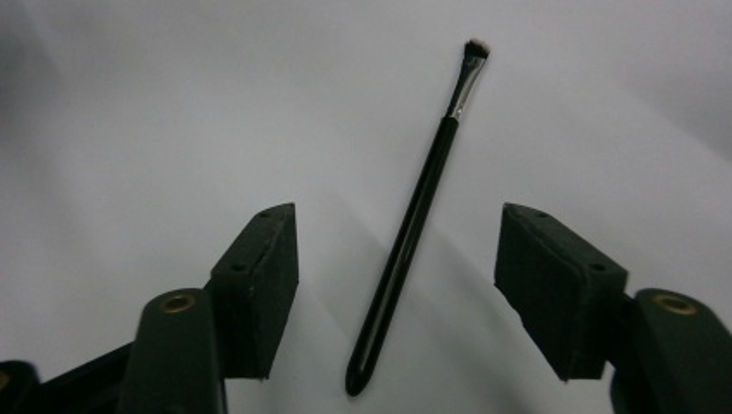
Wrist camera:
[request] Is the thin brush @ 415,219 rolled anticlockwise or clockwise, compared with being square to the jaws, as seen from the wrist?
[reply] clockwise
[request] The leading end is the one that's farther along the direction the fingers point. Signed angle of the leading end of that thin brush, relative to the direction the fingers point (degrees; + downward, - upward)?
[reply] -43
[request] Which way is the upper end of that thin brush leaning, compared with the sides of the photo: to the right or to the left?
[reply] right
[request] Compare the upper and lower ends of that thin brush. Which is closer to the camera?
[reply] lower
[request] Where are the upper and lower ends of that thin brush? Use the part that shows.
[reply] 479,41 and 351,395
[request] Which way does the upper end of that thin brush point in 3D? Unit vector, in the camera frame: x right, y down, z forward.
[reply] [0.36, -0.82, 0.45]
